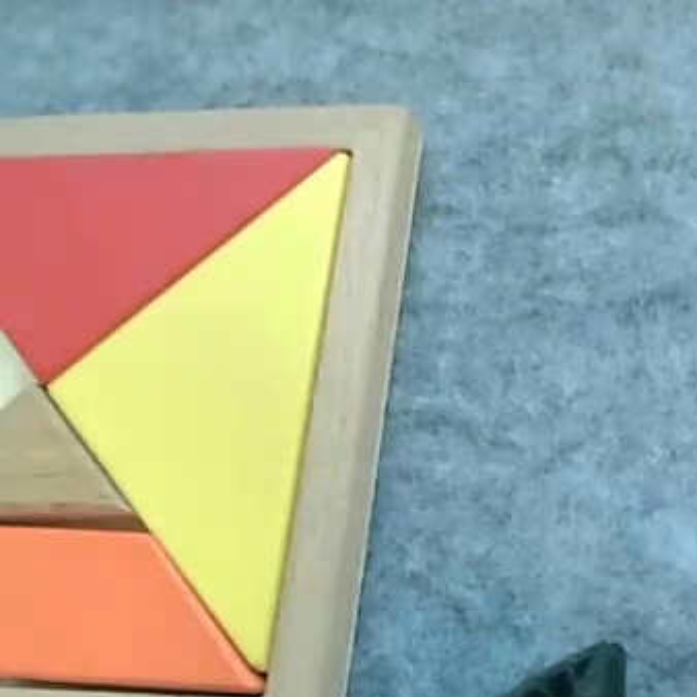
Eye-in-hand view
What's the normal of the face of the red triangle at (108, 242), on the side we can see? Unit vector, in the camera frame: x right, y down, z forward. [-0.40, -0.43, -0.81]
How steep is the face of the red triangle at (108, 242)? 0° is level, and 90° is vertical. 1°
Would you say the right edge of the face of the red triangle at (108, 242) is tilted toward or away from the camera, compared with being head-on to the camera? toward
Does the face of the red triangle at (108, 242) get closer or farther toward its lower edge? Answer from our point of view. closer
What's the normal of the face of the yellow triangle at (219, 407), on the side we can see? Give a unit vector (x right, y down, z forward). [-0.38, -0.43, -0.82]
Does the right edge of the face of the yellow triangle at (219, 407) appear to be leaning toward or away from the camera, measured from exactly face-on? toward
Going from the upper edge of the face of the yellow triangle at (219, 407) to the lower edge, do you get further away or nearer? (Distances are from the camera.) nearer
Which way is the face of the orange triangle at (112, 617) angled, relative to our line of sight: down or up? up
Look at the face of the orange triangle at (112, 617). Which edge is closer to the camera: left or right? right
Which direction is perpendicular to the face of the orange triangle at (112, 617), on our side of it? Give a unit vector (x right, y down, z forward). [-0.40, -0.41, -0.82]
